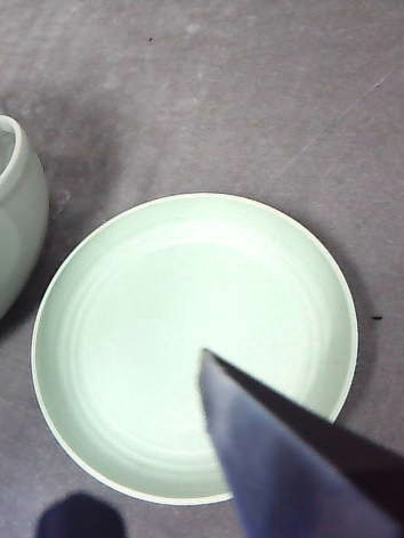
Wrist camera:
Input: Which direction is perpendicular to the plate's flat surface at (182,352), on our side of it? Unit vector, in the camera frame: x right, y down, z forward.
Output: [-0.21, -0.44, -0.88]
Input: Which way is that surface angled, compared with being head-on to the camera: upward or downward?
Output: Up
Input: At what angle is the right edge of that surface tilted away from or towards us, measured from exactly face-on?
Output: Towards by 14°
